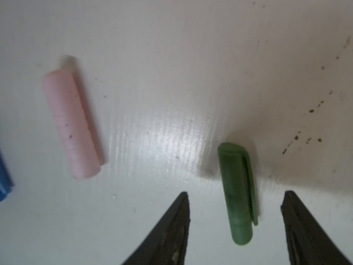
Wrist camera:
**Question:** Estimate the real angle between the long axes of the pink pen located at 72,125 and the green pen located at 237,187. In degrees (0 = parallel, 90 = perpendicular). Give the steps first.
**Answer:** Ends: upper 54,69; lower 88,178
Axis, lower to upper (right, down, forward): [-0.18, -0.91, -0.37]
Other ends: upper 232,141; lower 245,244
Other axis, lower to upper: [-0.20, -0.92, -0.33]
Result: 3 degrees

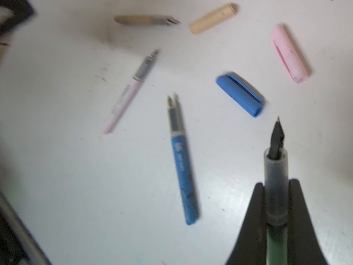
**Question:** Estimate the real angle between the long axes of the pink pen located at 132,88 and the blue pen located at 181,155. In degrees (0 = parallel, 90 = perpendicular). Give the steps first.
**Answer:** Ends: upper 157,48; lower 103,133
Axis, lower to upper (right, down, forward): [0.46, -0.78, -0.43]
Other ends: upper 171,95; lower 192,223
Other axis, lower to upper: [-0.20, -0.94, 0.27]
Result: 59 degrees

